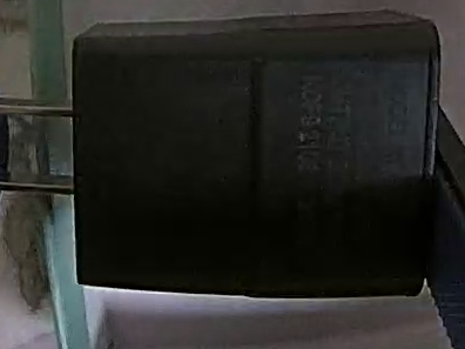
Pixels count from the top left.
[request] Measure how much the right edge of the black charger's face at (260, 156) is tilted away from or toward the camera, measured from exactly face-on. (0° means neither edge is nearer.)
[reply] 0°
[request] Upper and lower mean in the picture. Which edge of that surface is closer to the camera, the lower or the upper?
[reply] upper
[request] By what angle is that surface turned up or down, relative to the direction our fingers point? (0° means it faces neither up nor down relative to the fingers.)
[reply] up by 23°
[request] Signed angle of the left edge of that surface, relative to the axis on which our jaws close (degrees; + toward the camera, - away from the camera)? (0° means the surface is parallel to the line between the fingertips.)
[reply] -6
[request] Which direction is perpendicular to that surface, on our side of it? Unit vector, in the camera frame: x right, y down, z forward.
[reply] [-0.04, 0.23, -0.97]
